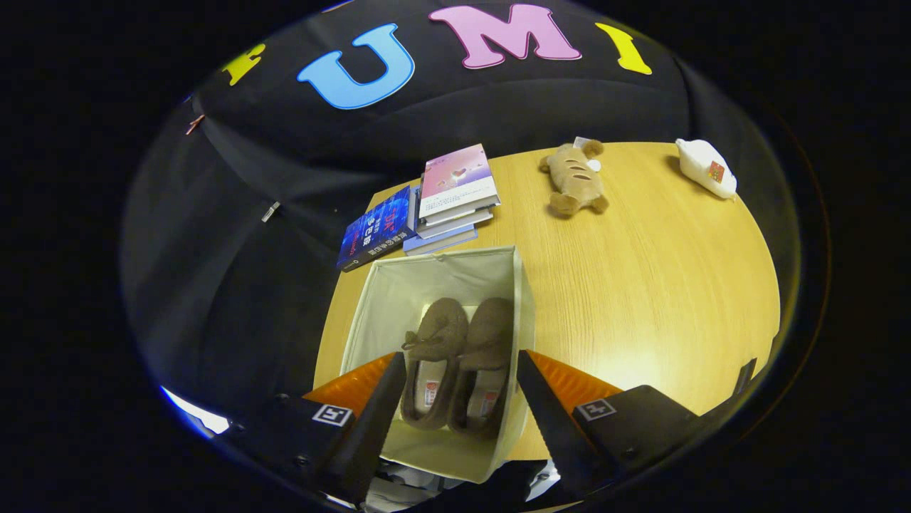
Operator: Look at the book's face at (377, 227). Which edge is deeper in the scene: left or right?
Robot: The left edge
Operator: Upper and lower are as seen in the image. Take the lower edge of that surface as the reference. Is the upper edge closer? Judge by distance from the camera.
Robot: Nope
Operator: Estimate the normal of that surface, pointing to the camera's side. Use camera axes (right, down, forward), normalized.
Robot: (-0.52, -0.45, -0.73)
